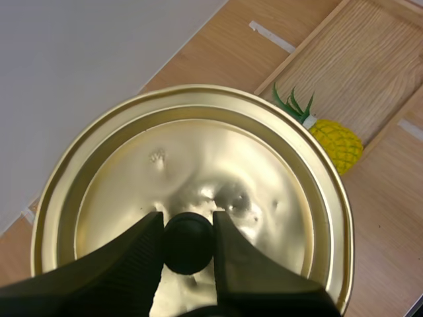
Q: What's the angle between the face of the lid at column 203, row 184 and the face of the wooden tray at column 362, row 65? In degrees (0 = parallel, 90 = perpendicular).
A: 10 degrees
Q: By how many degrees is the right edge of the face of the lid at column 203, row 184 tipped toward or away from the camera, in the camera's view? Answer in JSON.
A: {"direction": "toward", "degrees": 5}
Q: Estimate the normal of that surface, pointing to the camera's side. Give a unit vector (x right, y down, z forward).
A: [-0.06, -0.10, -0.99]
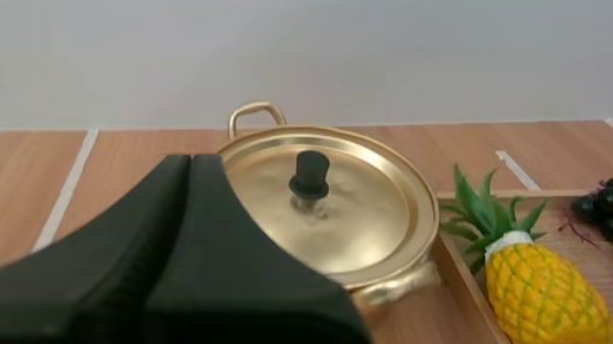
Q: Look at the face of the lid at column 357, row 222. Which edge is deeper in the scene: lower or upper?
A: The upper edge
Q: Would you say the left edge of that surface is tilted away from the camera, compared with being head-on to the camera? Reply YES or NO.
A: NO
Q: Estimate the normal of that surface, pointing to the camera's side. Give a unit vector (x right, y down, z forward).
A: [0.09, -0.79, -0.61]
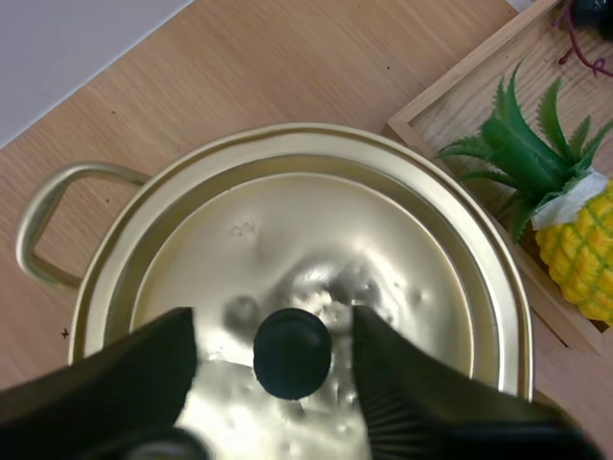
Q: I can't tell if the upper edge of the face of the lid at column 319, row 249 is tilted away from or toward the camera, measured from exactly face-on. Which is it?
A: Away
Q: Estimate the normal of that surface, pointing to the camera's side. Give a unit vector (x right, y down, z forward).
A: [-0.02, -0.20, -0.98]
